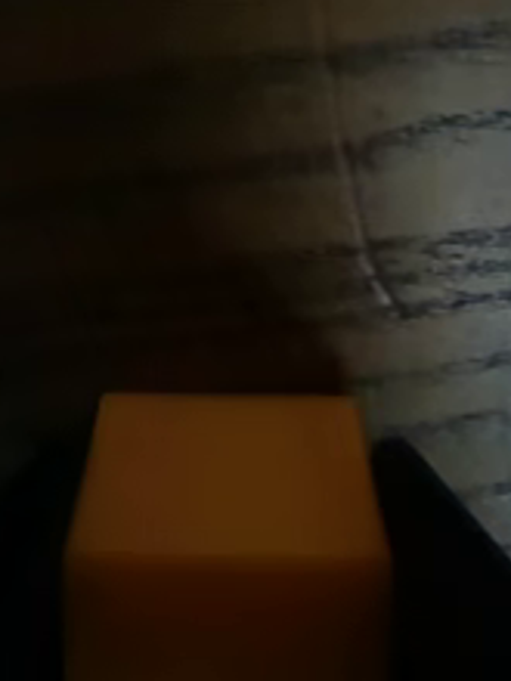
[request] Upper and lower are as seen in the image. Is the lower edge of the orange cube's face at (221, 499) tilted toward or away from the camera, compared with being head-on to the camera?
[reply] Toward.
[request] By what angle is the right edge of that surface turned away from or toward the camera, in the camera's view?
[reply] 3° away.
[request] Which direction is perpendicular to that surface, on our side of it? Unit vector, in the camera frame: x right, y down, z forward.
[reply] [0.05, -0.86, -0.51]
